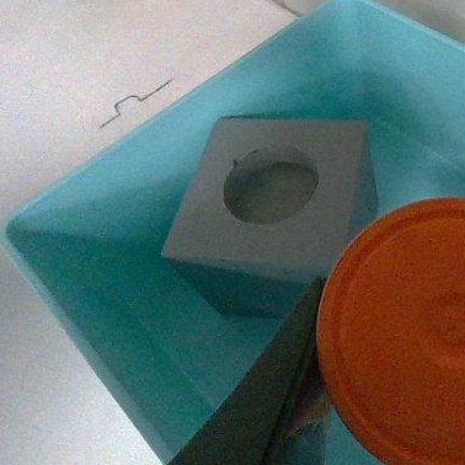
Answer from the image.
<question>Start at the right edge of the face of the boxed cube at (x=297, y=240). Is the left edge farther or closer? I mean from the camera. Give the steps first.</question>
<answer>Normal (right, down, forward): x=-0.24, y=-0.48, z=-0.84
Result: farther</answer>
